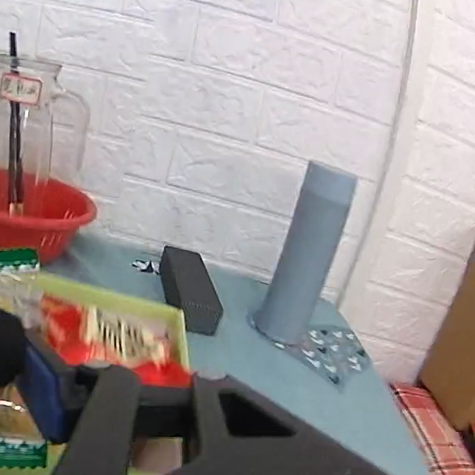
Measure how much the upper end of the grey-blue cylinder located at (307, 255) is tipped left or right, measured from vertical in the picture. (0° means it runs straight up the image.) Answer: 17 deg right.
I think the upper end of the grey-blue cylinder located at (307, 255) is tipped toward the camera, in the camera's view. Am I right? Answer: Yes.
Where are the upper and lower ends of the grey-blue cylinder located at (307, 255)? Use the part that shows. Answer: (331, 167) and (276, 341)
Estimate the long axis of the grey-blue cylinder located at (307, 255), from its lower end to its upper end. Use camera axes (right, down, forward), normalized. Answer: [0.27, -0.93, -0.23]
